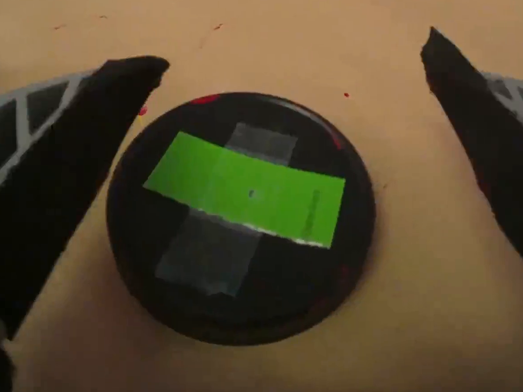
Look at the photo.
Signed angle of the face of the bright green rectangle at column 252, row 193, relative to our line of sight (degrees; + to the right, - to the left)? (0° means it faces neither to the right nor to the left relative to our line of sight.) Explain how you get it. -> Normal (right, down, forward): (0.02, -0.55, -0.84)
Result: 1
